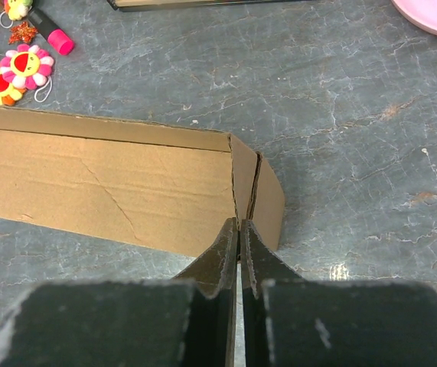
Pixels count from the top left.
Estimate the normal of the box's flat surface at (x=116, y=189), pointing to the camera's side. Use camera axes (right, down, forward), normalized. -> x=-0.30, y=-0.18, z=-0.94
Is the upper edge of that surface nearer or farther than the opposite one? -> farther
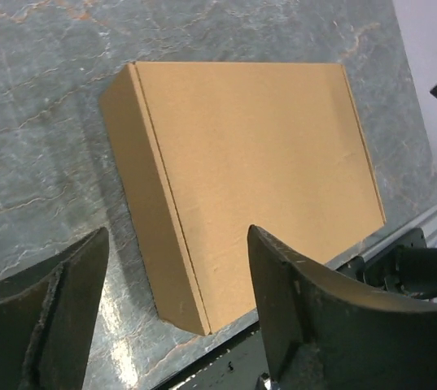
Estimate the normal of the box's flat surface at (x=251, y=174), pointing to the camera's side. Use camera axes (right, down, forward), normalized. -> x=0.63, y=-0.13, z=-0.77
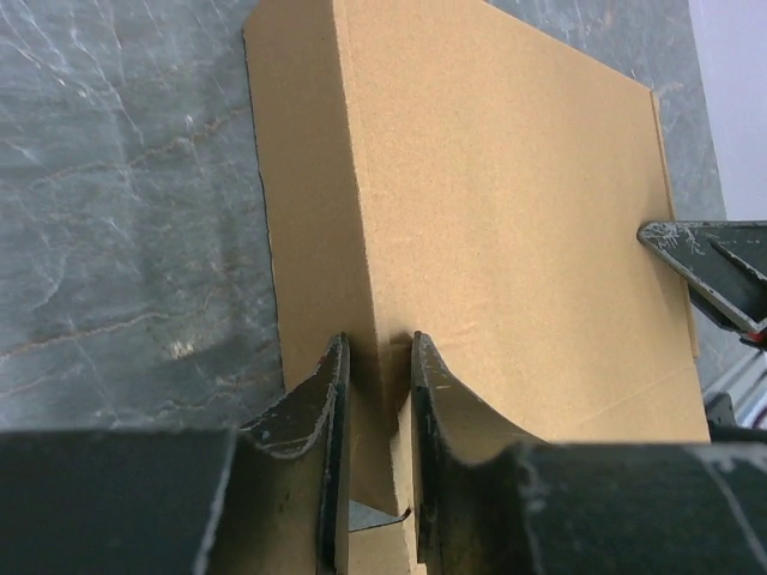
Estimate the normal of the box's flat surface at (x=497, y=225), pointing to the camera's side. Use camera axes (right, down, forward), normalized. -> x=0.61, y=-0.14, z=-0.78
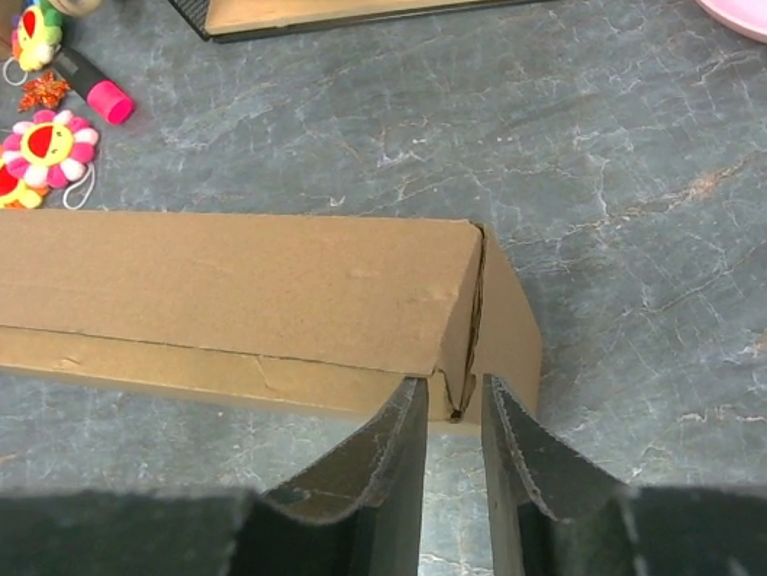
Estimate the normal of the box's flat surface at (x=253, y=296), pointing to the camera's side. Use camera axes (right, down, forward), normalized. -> x=-0.31, y=-0.52, z=-0.79
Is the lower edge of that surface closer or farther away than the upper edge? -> closer
